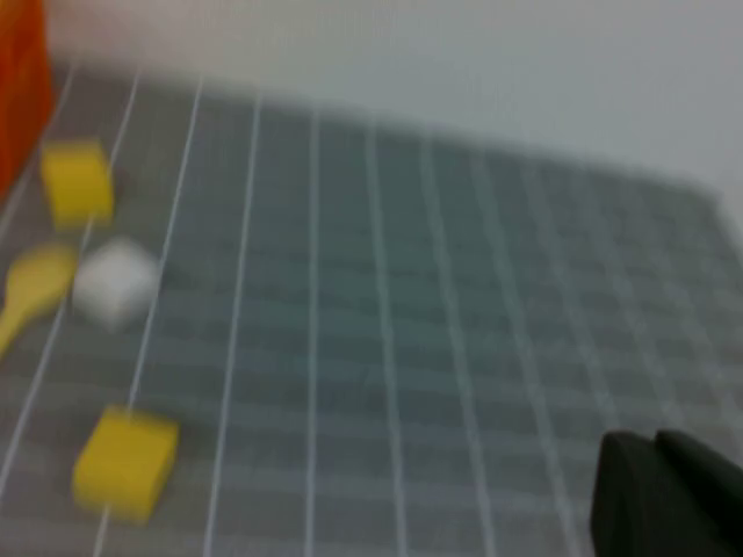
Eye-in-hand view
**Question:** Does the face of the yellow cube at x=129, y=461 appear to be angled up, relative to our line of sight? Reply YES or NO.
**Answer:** YES

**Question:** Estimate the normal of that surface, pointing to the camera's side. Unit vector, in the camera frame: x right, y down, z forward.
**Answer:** [0.26, -0.69, -0.68]

